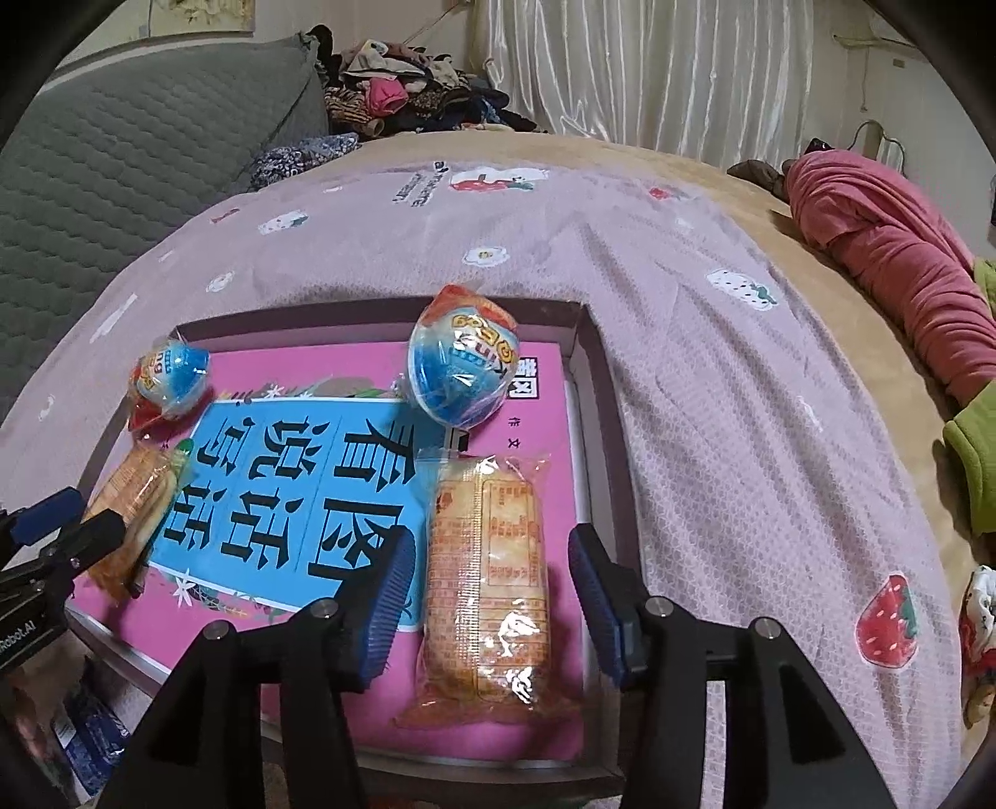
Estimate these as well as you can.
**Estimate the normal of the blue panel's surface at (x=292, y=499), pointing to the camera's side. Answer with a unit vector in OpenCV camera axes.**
[0.01, -0.67, -0.74]

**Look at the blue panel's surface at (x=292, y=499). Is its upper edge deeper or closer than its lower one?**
deeper

